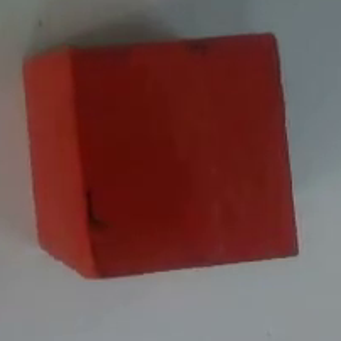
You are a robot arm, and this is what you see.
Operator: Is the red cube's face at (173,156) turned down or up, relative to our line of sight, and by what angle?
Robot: 0 deg
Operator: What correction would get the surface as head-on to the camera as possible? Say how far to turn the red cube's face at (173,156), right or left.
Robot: Turn it left by 19 deg
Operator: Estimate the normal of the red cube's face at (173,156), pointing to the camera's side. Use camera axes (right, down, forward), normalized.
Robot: x=0.32, y=0.01, z=-0.95
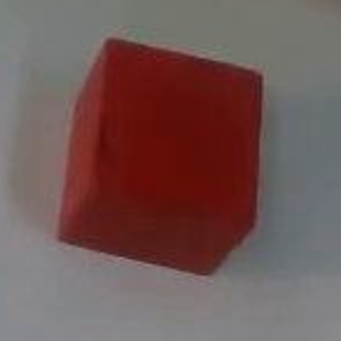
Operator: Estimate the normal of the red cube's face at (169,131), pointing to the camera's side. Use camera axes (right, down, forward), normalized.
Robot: x=0.24, y=-0.39, z=-0.89
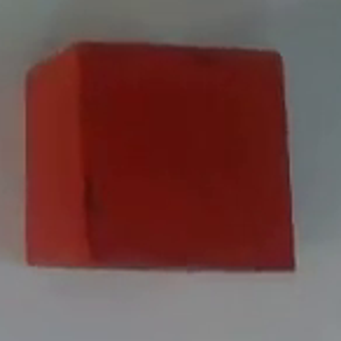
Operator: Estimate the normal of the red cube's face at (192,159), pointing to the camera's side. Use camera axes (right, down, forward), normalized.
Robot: x=0.32, y=-0.13, z=-0.94
